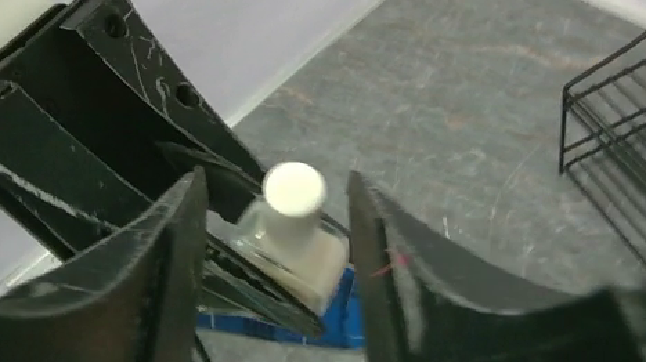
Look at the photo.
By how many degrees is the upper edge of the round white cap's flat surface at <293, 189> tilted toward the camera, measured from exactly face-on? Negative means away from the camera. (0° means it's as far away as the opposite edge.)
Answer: -20
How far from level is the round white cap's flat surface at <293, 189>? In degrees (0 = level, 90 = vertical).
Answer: 21 degrees.
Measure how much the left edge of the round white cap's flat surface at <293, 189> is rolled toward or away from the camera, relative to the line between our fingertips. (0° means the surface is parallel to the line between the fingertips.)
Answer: Away by 3 degrees.
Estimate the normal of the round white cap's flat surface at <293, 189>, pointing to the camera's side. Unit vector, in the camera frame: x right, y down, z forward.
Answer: x=0.01, y=-0.35, z=-0.94
